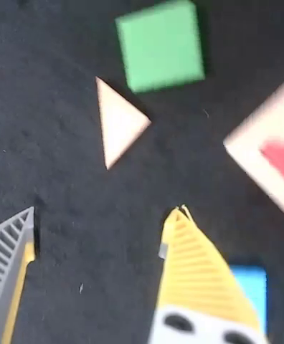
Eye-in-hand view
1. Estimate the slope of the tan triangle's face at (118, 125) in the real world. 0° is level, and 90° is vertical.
6 degrees.
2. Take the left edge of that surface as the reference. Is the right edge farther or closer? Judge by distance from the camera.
Closer.
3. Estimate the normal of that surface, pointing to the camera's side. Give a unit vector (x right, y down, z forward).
x=-0.18, y=0.19, z=-0.96
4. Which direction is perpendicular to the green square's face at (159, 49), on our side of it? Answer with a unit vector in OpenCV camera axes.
x=-0.06, y=0.18, z=-0.98
